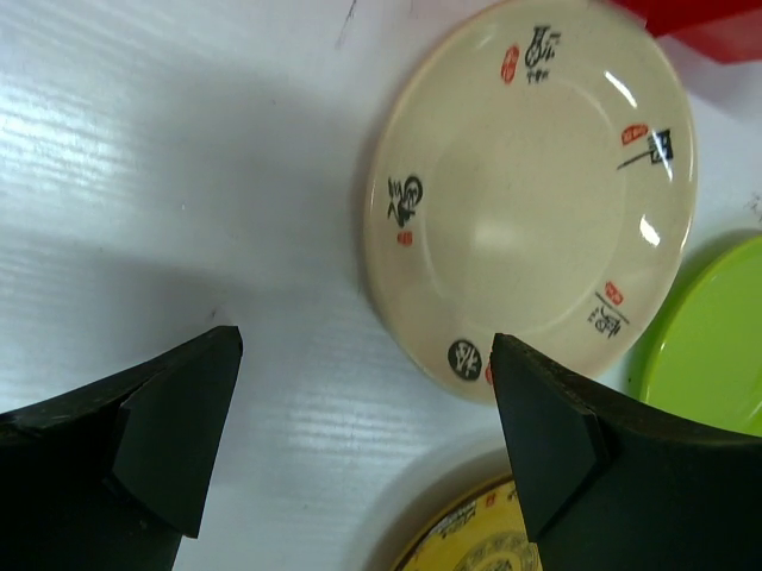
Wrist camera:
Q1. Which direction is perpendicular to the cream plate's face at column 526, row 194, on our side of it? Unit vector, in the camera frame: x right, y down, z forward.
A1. x=0.37, y=0.23, z=-0.90

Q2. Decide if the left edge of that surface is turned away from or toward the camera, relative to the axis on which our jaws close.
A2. Toward.

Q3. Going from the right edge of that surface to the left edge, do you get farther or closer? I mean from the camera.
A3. Closer.

